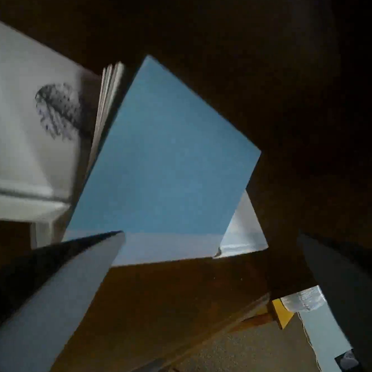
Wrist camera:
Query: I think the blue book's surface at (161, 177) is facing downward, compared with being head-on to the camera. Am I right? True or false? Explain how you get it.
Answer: Normal (right, down, forward): [0.72, 0.42, -0.56]
Result: True.
